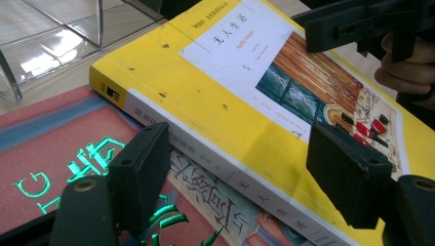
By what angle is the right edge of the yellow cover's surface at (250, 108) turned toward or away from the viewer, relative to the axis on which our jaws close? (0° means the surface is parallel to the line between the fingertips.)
21 degrees away.

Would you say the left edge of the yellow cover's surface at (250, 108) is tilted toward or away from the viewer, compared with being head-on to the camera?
Toward.

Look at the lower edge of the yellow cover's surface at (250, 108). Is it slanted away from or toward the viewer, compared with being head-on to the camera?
Toward.

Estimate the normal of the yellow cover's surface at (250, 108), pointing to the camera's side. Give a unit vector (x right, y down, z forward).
(0.36, -0.51, -0.78)

